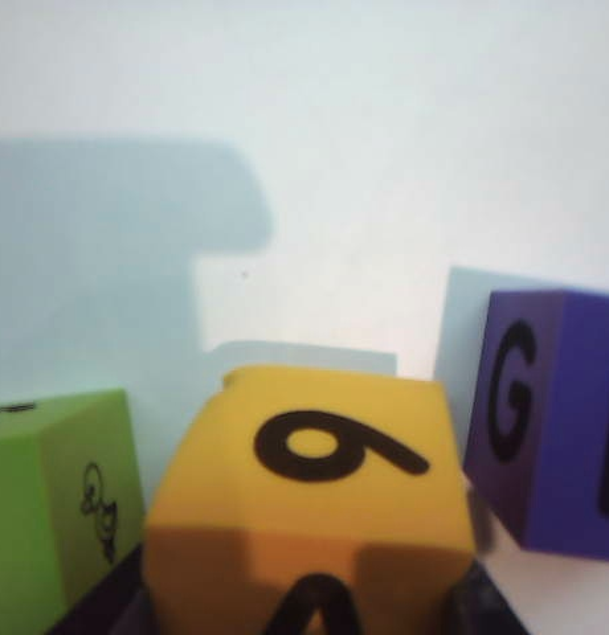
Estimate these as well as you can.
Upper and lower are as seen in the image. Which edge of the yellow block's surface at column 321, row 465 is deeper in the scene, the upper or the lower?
Upper
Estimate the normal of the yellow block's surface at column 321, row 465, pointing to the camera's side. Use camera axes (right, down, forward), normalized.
[0.10, -0.91, -0.40]
